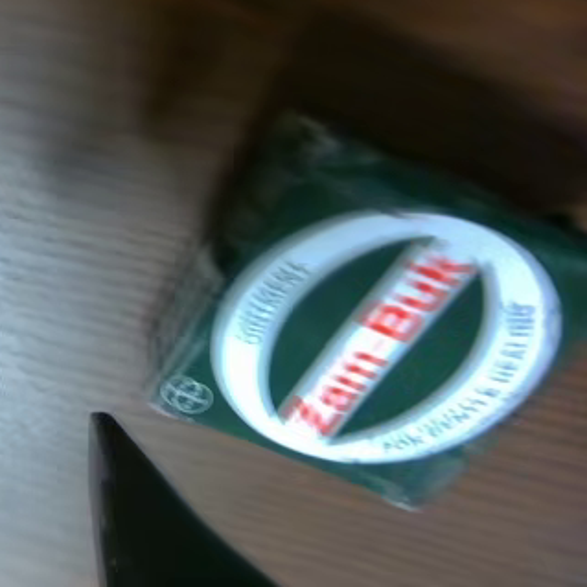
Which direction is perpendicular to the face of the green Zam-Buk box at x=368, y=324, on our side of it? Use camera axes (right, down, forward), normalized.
[0.24, 0.46, -0.86]
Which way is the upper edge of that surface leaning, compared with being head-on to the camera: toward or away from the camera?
Toward the camera
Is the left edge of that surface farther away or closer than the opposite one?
Closer
